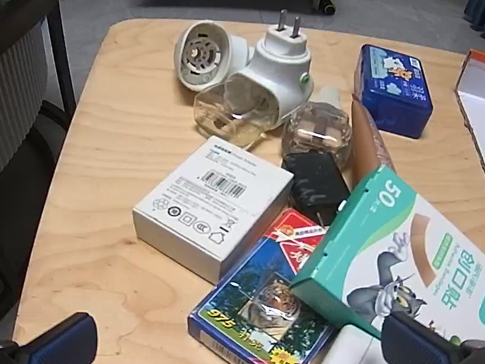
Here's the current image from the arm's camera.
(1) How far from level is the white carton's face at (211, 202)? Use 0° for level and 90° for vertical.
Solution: 1 degree
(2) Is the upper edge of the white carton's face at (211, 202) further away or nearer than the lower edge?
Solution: further away
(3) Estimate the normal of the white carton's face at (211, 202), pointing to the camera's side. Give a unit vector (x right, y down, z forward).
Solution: [0.10, -0.70, -0.71]
